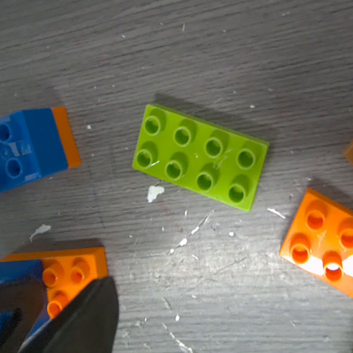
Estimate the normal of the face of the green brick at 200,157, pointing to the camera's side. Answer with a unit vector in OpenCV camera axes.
x=-0.39, y=0.22, z=-0.89
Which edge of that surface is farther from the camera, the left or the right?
The left edge.
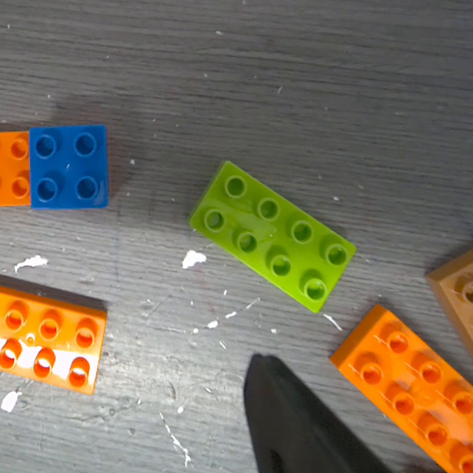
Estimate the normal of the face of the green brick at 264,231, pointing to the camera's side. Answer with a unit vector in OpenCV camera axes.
x=0.20, y=0.17, z=-0.97
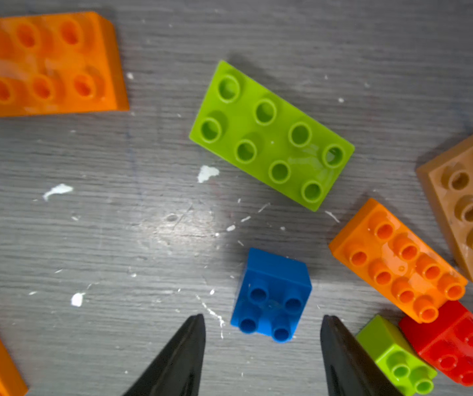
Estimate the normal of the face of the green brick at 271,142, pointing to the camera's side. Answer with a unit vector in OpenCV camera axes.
x=-0.18, y=0.27, z=-0.95
